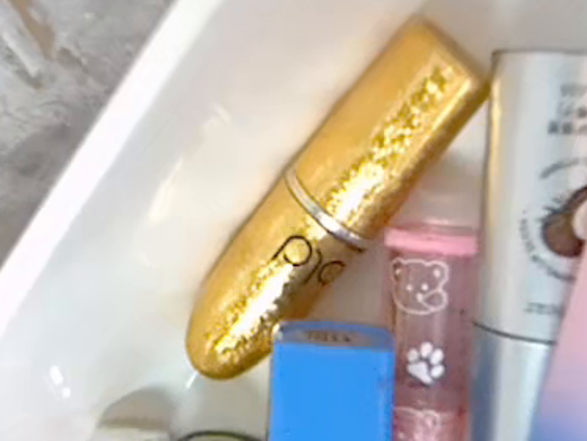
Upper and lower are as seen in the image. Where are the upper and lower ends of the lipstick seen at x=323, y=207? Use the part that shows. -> x=459, y=47 and x=190, y=362
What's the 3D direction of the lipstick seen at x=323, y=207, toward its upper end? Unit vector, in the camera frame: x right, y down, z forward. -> [0.63, -0.69, -0.36]
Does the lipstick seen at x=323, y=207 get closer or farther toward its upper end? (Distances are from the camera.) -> Closer
